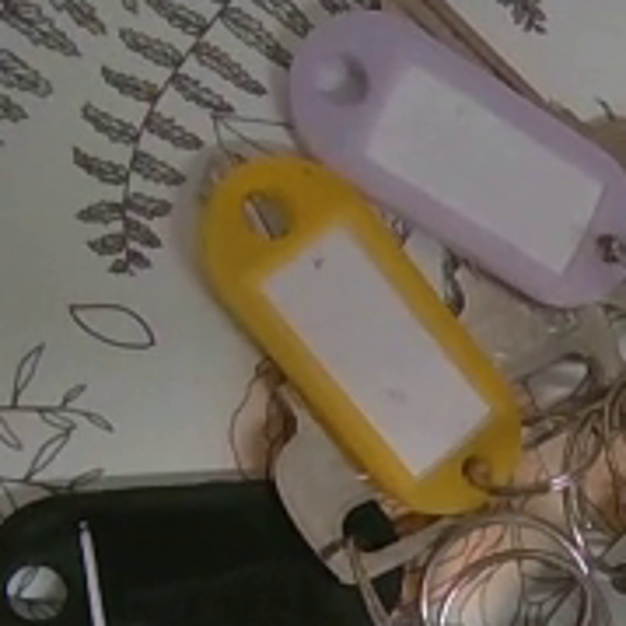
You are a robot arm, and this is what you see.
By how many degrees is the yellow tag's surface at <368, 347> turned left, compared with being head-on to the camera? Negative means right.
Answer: -16
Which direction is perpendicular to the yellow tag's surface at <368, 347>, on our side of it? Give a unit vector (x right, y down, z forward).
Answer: x=0.24, y=-0.23, z=-0.94
